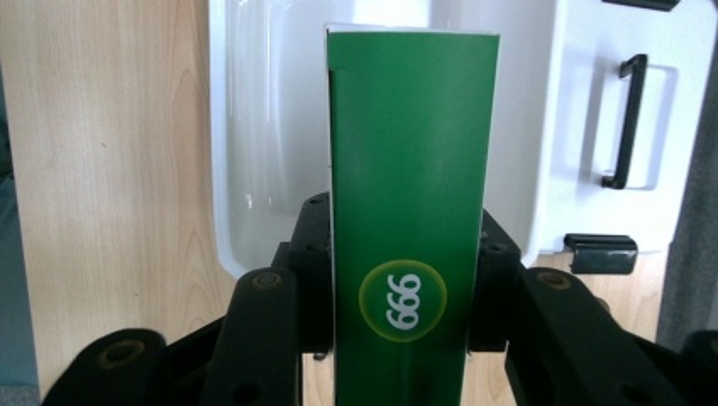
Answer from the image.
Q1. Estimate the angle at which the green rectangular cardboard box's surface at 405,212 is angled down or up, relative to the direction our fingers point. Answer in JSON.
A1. {"direction": "up", "degrees": 2}

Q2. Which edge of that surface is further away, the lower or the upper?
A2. lower

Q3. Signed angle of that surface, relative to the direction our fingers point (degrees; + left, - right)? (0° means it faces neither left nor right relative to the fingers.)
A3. 0

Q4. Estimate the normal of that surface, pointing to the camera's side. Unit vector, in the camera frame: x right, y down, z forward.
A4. [0.01, 0.28, -0.96]

